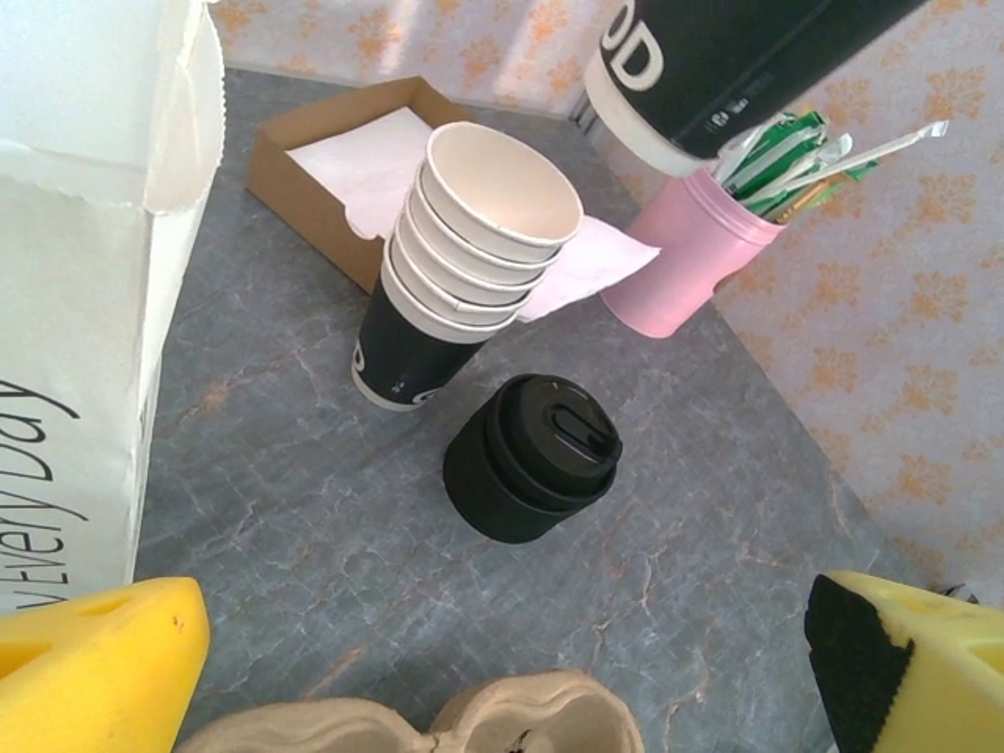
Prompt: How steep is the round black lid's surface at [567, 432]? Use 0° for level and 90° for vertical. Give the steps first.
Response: Normal (right, down, forward): x=0.49, y=-0.60, z=-0.64
Up: x=0.46, y=-0.57, z=-0.68
Result: 3°

